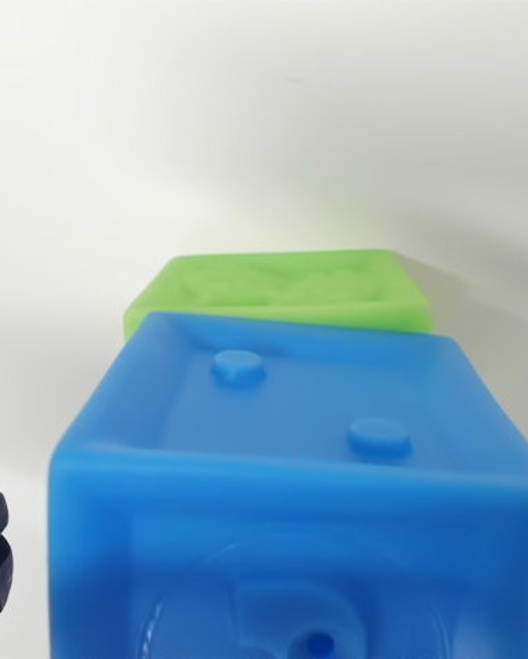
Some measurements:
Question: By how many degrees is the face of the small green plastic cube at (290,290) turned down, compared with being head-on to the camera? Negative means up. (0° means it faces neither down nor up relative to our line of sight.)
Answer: -75

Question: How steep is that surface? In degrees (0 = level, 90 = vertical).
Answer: 89°

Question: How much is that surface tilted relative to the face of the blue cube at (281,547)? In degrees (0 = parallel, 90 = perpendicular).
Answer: 87°

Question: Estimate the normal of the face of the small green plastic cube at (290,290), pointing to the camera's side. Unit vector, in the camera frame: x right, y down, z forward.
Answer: x=-0.04, y=-0.95, z=-0.31

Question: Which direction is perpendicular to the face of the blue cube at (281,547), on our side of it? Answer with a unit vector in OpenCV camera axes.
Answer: x=0.00, y=0.26, z=-0.97

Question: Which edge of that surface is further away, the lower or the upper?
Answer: lower

